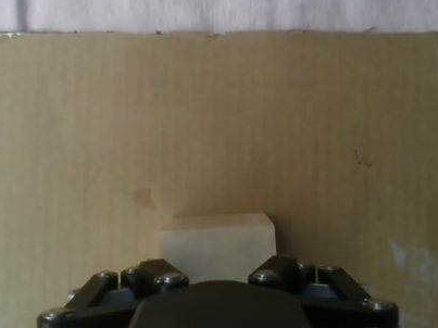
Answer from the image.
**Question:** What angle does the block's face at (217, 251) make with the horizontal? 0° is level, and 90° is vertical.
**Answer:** 1 deg.

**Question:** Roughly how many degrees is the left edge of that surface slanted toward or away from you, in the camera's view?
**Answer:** 1 deg toward.

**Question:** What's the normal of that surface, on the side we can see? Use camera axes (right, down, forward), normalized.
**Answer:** x=0.02, y=-0.02, z=-1.00

